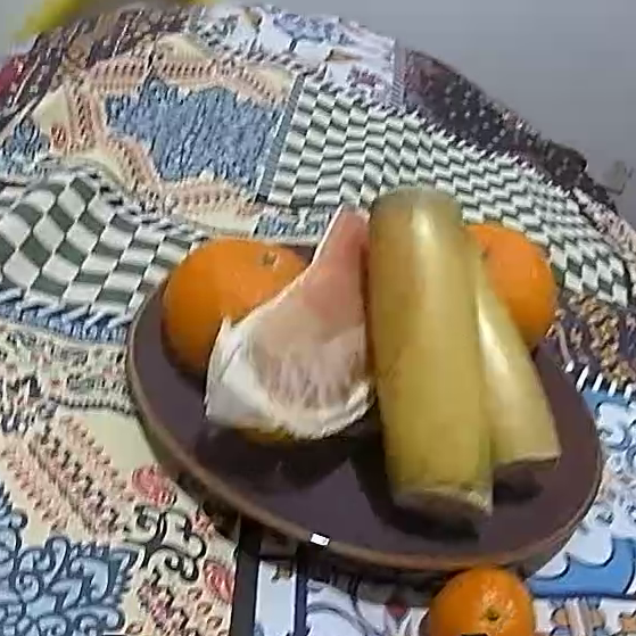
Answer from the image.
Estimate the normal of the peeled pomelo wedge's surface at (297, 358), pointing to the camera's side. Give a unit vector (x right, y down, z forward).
[0.68, -0.30, -0.67]
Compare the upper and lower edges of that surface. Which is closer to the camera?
Lower.
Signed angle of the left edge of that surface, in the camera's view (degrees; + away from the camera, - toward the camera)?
-43
